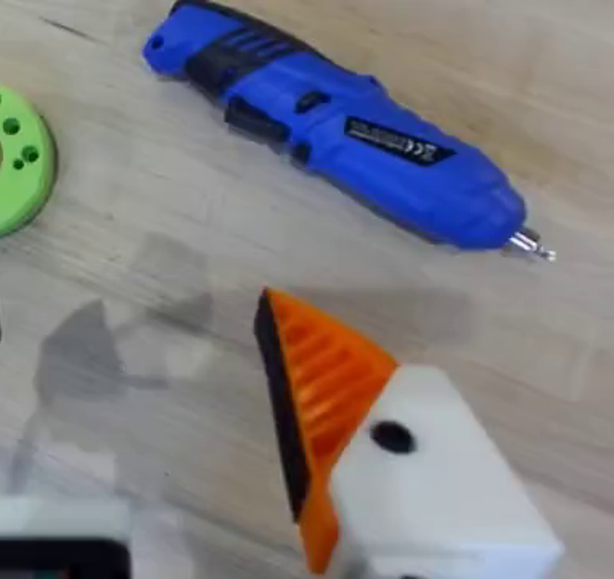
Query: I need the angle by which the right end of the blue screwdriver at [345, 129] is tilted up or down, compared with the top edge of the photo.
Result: 33° down.
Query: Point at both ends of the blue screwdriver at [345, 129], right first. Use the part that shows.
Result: [550, 262] and [163, 12]
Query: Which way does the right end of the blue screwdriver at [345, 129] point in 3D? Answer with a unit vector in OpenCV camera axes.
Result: x=0.79, y=0.61, z=0.03
